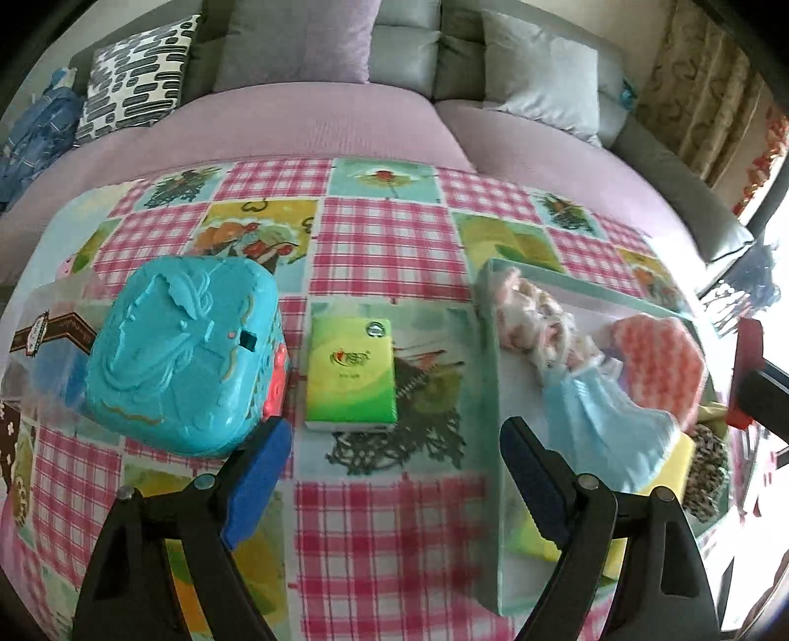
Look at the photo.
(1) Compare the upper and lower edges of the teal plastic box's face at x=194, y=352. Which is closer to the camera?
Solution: lower
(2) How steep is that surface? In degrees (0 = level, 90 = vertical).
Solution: 6 deg
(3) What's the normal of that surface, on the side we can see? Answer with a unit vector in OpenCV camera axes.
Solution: x=0.25, y=-0.53, z=-0.81
